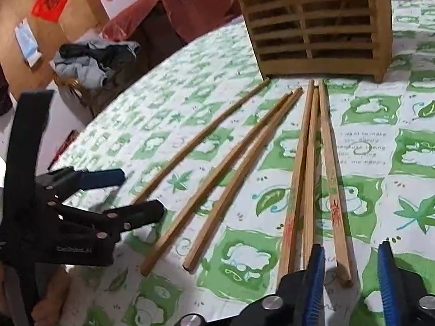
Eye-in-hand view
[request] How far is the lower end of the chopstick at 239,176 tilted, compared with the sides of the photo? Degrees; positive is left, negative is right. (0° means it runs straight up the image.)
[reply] 32
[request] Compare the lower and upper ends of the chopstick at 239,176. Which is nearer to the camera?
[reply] The lower end.
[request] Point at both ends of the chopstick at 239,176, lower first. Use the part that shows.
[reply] 187,271 and 301,87
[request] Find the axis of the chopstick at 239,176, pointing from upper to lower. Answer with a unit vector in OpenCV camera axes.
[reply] (-0.52, 0.71, -0.46)
